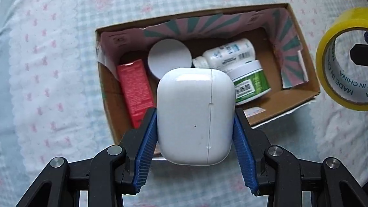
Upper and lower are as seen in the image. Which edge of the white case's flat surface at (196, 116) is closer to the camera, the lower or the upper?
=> upper
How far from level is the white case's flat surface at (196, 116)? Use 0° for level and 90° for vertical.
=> 14 degrees
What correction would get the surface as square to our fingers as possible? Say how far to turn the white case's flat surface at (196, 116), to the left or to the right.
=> 0 degrees
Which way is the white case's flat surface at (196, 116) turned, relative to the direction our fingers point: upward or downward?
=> up
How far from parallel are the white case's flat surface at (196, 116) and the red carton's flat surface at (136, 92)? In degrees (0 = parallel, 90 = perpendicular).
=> 14 degrees
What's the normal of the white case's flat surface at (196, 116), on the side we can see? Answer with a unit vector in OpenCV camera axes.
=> x=-0.05, y=0.15, z=-0.99
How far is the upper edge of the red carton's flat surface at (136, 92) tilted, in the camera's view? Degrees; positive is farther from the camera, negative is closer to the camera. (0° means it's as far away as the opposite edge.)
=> 6
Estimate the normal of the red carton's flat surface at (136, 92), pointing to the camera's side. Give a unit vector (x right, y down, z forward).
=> x=0.10, y=-0.05, z=-0.99
